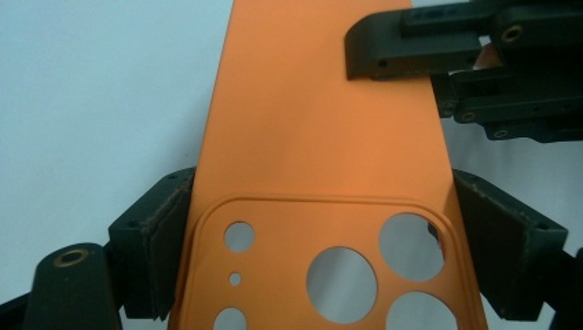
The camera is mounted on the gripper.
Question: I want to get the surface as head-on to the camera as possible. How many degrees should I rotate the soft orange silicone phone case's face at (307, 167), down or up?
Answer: Turn it 21° down

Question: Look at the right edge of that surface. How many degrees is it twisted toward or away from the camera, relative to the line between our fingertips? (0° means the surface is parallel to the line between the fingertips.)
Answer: 1° away from the camera

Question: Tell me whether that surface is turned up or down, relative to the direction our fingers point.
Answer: Up

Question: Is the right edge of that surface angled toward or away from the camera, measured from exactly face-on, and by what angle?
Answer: 4° away from the camera

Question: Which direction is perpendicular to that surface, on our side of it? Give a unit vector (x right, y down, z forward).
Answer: x=0.01, y=-0.37, z=-0.93

